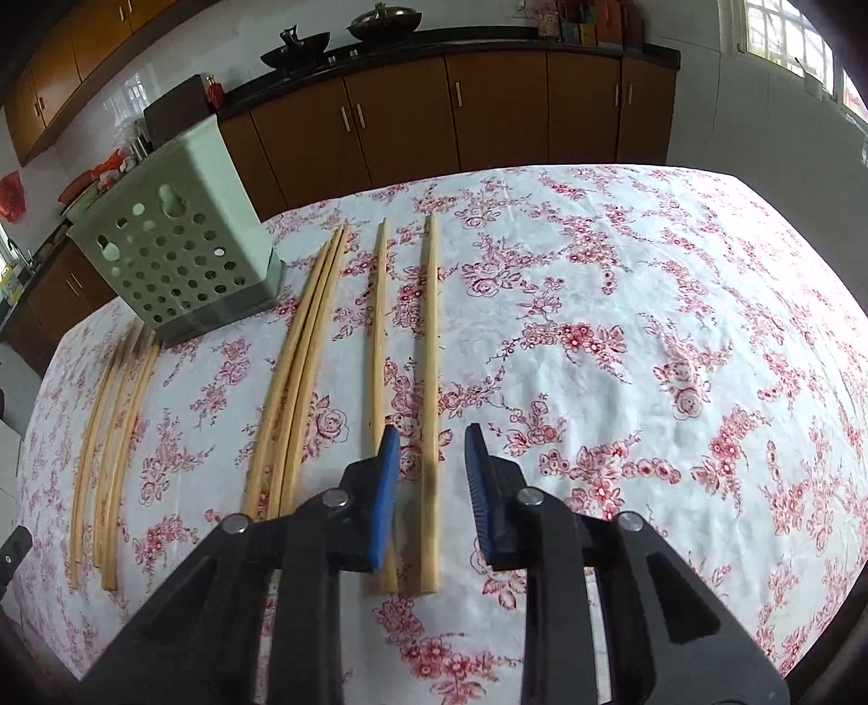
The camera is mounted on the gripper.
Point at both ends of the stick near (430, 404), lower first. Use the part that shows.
(428, 593) and (433, 213)
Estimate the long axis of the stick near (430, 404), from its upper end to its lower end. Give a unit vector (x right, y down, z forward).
[-0.01, 0.81, -0.59]
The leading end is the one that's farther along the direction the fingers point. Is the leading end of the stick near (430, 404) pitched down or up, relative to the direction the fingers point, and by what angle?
up by 39 degrees
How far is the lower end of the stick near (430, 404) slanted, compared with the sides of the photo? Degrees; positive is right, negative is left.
-1
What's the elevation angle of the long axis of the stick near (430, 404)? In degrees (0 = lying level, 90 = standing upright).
0 degrees
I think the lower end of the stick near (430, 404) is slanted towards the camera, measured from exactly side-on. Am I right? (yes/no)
yes
